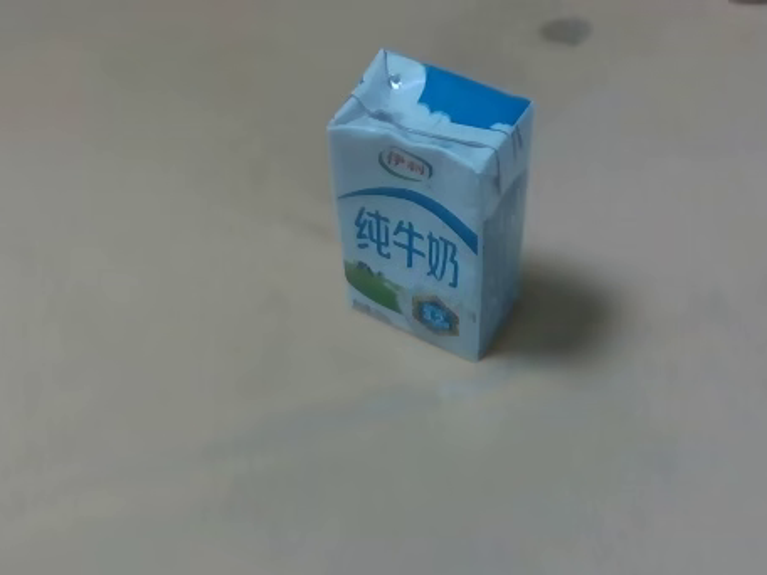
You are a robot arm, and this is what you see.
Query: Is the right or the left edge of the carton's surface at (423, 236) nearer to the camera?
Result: right
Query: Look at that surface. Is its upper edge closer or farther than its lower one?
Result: closer
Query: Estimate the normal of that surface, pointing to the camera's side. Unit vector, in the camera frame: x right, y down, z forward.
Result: x=-0.48, y=0.67, z=-0.56
